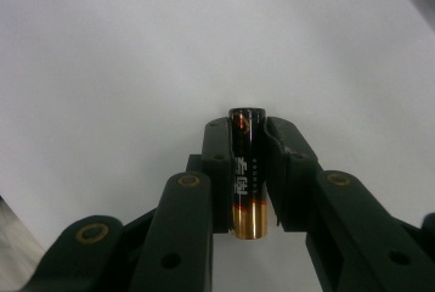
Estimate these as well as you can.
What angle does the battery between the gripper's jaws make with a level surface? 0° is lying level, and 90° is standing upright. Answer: 2°.
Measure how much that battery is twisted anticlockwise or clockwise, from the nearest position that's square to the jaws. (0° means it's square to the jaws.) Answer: Anticlockwise by 3°.
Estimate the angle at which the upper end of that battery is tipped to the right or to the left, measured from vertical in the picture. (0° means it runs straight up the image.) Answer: To the left by 3°.
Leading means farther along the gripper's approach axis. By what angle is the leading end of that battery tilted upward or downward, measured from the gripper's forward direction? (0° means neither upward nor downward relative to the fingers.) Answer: Upward by 73°.
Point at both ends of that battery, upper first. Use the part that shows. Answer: column 246, row 108 and column 252, row 239
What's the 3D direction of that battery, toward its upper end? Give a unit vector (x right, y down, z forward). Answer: [-0.05, -1.00, -0.01]
